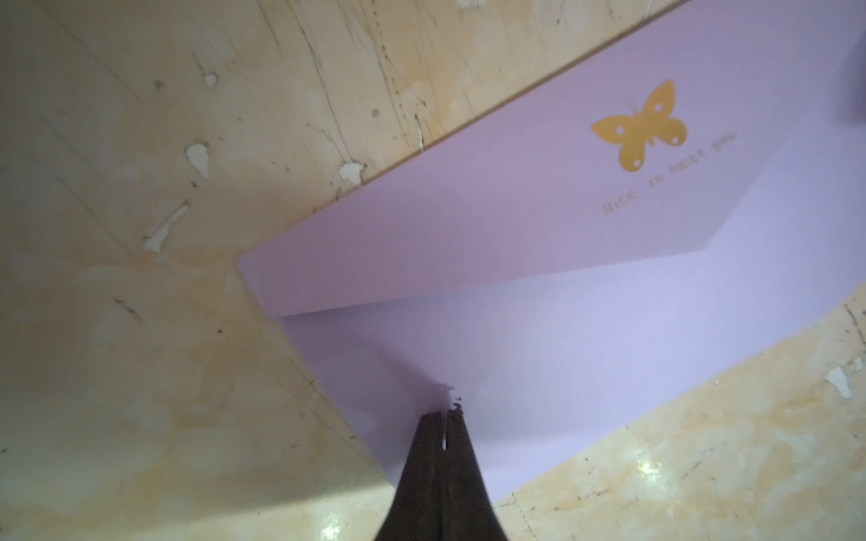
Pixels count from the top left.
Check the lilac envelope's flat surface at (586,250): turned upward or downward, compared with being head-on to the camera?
down
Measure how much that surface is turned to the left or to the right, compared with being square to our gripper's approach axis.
9° right
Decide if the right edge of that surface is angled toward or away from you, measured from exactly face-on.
away
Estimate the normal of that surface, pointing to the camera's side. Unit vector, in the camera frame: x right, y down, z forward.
[0.15, 0.27, -0.95]
